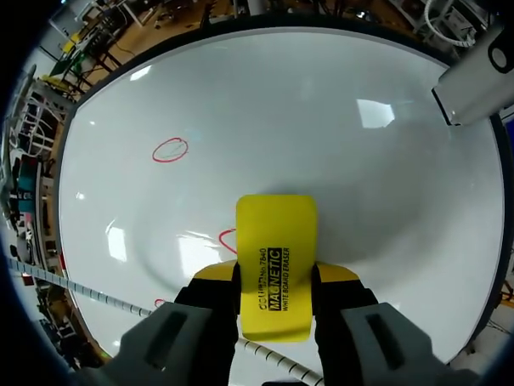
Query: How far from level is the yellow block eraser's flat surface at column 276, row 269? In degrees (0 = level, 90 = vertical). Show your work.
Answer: Normal (right, down, forward): [-0.10, -0.10, -0.99]
Up: [-0.17, -0.08, -0.98]
Result: 4 degrees
